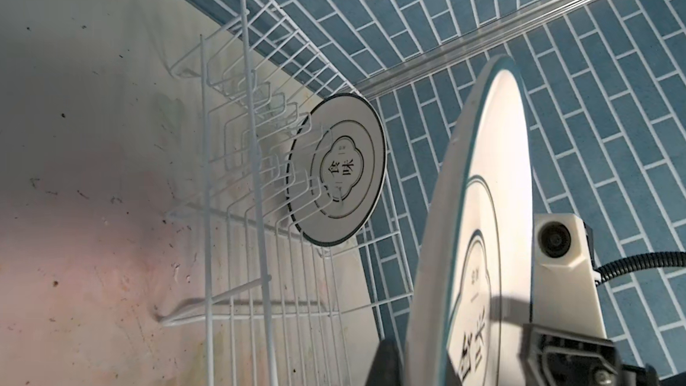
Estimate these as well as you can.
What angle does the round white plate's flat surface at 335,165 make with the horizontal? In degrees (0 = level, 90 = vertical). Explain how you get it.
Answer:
Normal (right, down, forward): [-0.63, -0.08, -0.77]
Up: [0.87, -0.31, -0.39]
Result: 77 deg.
